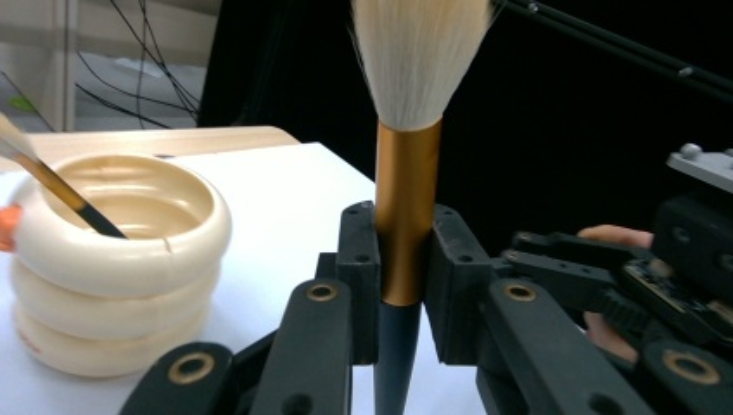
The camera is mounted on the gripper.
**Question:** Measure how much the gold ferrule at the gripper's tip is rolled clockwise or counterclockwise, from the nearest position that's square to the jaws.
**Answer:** 0 deg.

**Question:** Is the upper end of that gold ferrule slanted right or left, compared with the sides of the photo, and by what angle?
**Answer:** Right by 2 deg.

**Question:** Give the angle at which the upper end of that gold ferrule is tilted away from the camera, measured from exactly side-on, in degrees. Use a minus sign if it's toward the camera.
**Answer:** -20

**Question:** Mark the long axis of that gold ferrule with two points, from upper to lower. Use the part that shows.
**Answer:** (408, 120) and (401, 305)

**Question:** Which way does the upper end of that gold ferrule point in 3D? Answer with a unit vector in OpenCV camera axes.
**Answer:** (0.00, -0.95, -0.31)

